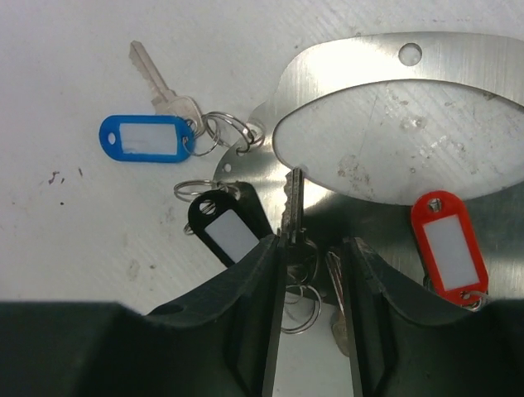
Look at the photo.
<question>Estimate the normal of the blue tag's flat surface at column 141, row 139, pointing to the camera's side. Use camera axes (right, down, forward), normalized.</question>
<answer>x=-0.29, y=0.14, z=-0.95</answer>
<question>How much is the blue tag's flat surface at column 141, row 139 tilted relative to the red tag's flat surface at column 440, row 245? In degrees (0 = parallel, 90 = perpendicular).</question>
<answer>3 degrees.</answer>
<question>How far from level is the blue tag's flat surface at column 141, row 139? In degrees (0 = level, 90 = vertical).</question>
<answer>1 degree.</answer>
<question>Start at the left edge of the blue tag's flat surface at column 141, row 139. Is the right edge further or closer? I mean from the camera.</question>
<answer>Closer.</answer>
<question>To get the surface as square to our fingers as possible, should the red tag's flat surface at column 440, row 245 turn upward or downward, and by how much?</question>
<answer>Turn it 44 degrees down.</answer>
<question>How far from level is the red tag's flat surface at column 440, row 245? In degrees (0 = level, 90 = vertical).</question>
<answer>4 degrees.</answer>
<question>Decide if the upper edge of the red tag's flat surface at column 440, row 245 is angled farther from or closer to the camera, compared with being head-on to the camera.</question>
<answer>Closer.</answer>
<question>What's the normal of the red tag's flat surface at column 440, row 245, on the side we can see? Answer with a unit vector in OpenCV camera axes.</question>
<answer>x=-0.25, y=0.11, z=-0.96</answer>
